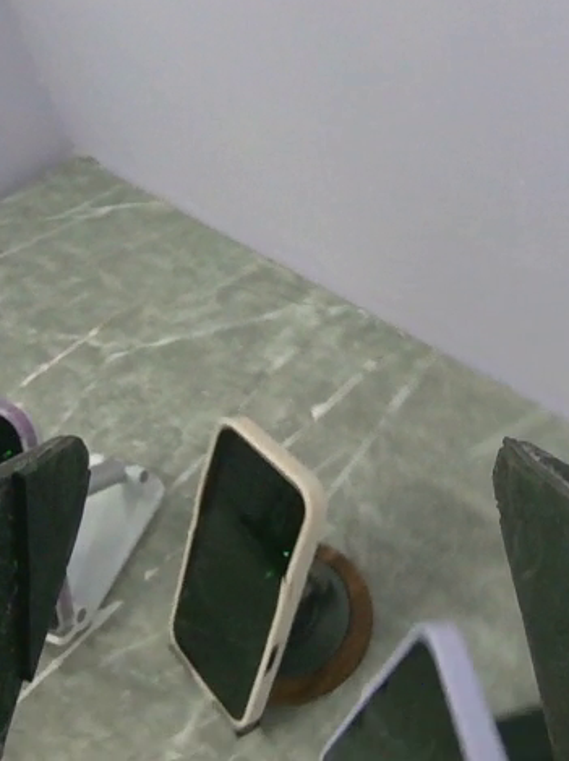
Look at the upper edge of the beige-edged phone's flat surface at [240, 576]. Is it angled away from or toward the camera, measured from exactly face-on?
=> toward
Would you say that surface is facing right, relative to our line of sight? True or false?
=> false
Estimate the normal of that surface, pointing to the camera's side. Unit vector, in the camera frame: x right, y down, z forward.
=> x=-0.75, y=0.11, z=-0.65
